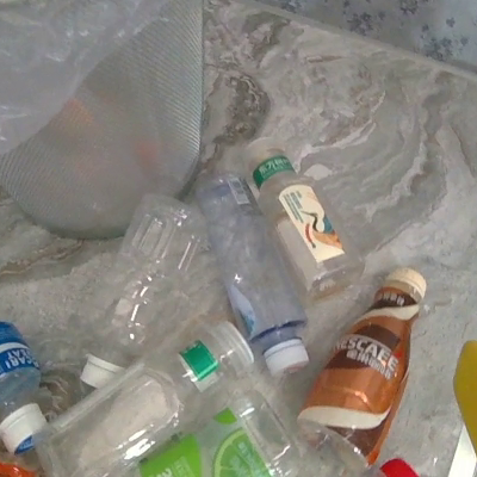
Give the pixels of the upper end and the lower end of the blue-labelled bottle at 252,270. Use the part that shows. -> 216,174 and 291,372
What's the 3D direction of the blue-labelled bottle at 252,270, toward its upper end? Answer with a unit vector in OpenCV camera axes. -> x=-0.32, y=-0.85, z=0.41
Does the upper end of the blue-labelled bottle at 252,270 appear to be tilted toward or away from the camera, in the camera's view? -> away
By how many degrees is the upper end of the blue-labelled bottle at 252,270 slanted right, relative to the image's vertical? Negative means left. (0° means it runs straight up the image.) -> -21
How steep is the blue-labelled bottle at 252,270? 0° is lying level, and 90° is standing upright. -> 3 deg
